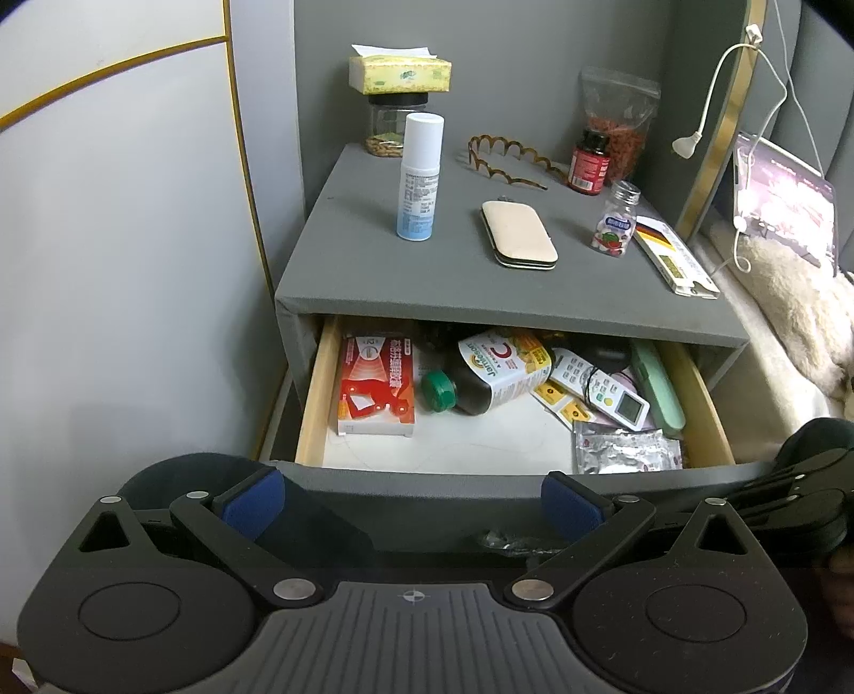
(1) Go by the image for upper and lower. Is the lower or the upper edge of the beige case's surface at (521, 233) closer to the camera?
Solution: Lower.
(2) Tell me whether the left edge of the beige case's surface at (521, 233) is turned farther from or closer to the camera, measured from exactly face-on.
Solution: Closer.
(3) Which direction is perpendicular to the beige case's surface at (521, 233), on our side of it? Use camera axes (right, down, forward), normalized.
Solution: [0.10, -0.63, -0.77]
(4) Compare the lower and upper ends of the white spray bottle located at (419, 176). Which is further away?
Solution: Lower.
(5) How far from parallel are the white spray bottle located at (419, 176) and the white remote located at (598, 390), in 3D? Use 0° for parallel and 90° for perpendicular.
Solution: 88°.
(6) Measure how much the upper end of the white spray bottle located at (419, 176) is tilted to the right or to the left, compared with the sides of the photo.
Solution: 6° right.
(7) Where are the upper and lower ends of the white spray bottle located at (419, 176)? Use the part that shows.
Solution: (426, 112) and (413, 241)
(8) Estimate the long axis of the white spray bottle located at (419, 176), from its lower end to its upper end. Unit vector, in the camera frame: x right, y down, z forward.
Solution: [0.10, -0.64, -0.76]
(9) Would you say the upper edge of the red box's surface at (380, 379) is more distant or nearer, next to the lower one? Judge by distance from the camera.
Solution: More distant.
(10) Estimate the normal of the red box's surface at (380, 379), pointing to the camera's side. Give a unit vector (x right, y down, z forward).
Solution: [0.15, -0.60, -0.79]
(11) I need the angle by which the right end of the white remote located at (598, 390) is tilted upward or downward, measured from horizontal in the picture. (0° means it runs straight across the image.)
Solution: 35° down.
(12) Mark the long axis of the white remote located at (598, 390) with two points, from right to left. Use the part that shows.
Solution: (645, 423) and (550, 357)
